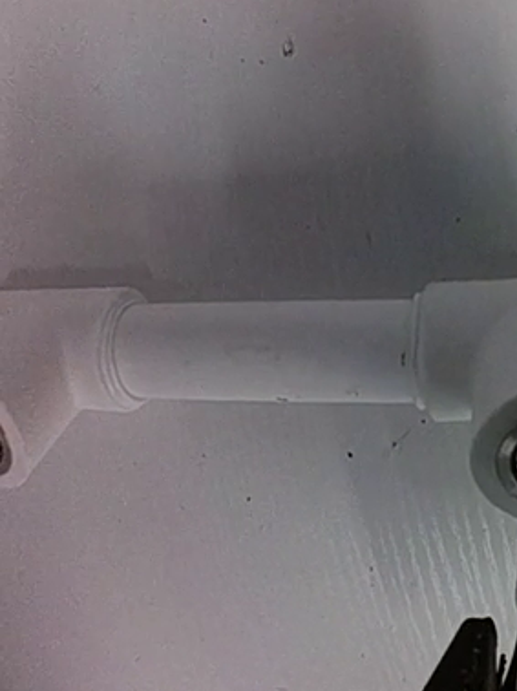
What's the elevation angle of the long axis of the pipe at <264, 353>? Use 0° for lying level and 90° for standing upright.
0°
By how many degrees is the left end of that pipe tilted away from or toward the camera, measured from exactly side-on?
away by 25°
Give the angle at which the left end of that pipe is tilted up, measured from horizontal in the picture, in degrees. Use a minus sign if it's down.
0
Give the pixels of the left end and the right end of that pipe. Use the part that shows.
<114, 354> and <415, 352>
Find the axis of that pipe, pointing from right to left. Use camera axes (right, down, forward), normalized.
[-0.91, 0.01, 0.41]
